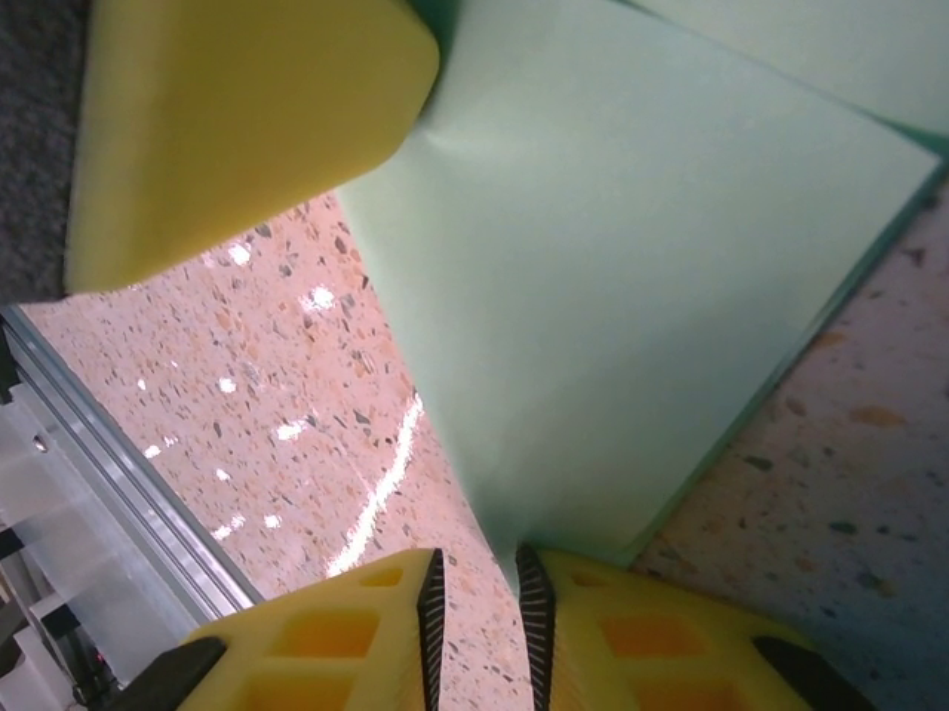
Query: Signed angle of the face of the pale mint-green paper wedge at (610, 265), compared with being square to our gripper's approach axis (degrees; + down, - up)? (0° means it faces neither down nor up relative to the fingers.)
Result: 3
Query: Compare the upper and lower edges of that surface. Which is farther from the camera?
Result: the lower edge
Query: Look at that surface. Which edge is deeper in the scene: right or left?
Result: the left edge
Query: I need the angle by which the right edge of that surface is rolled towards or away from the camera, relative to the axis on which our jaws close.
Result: towards the camera by 37 deg
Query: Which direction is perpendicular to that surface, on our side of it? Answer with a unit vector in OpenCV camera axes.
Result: x=-0.60, y=0.39, z=-0.70
